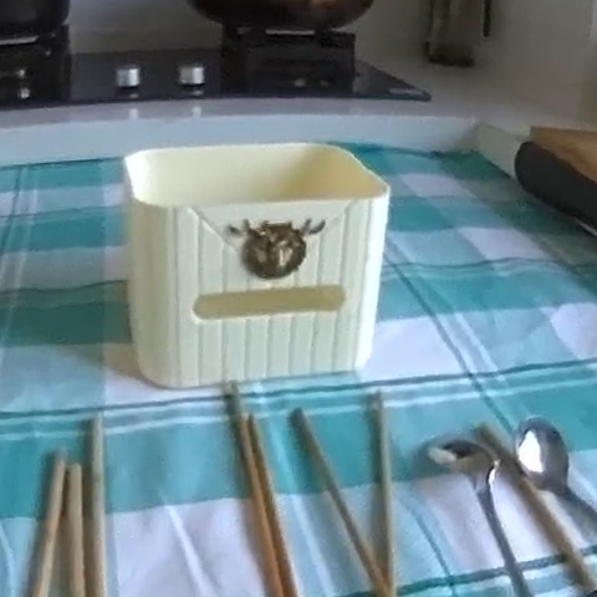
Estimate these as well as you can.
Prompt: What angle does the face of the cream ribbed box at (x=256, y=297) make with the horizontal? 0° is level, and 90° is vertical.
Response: 89 degrees.

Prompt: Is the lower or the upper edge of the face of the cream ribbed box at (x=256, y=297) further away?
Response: Lower.

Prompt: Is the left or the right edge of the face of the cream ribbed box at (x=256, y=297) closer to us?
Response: Left.

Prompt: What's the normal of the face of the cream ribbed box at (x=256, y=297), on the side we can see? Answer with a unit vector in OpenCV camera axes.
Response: (0.27, 0.46, -0.85)

